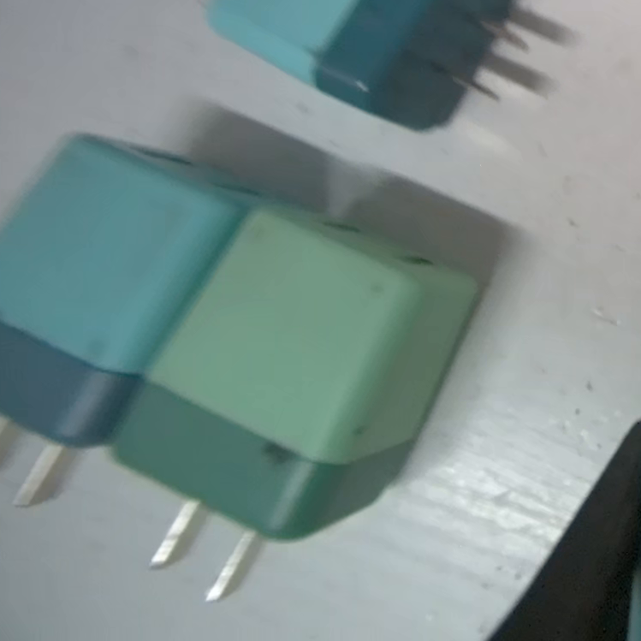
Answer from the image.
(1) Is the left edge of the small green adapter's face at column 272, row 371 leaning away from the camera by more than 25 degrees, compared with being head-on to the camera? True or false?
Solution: true
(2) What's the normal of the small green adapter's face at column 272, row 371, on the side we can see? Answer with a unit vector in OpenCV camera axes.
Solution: [-0.59, -0.02, -0.80]
